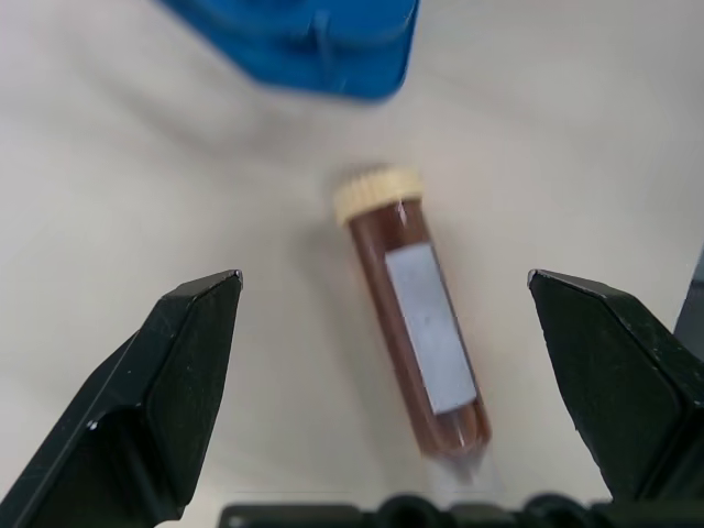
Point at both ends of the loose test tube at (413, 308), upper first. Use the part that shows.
(370, 172) and (460, 455)

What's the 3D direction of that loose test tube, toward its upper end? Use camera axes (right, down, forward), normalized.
x=-0.29, y=-0.95, z=0.14

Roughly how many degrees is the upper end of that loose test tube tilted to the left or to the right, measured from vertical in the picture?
18 deg left

